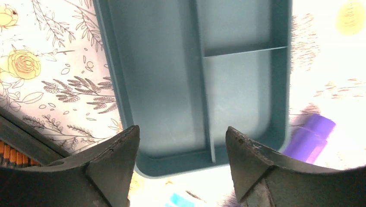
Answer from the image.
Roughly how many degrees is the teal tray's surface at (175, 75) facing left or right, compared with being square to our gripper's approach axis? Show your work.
Normal (right, down, forward): (0.11, 0.25, -0.96)
Fingers: (0.00, -0.76, 0.65)
Result: 8 degrees right.
